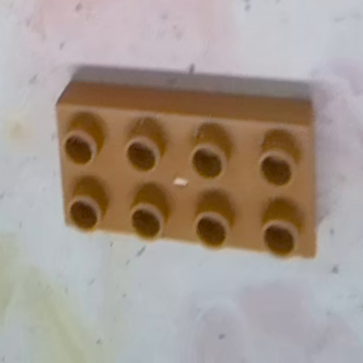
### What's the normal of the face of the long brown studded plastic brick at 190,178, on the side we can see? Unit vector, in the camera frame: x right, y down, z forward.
(-0.24, 0.57, -0.79)

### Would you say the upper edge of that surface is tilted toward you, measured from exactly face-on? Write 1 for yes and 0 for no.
1

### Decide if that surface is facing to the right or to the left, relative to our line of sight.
To the left

